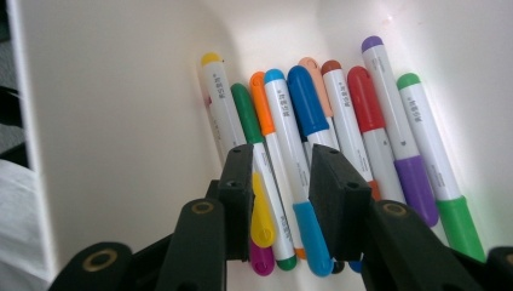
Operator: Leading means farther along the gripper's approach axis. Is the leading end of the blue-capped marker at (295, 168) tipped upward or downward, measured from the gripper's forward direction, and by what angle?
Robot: 63° upward
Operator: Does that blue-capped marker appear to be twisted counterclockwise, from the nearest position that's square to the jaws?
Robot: yes
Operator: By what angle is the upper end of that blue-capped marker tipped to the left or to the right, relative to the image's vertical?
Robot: 13° to the left
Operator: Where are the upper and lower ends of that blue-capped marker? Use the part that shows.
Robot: (272, 69) and (320, 277)
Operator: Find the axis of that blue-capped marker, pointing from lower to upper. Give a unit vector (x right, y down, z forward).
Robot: [-0.21, -0.97, 0.15]
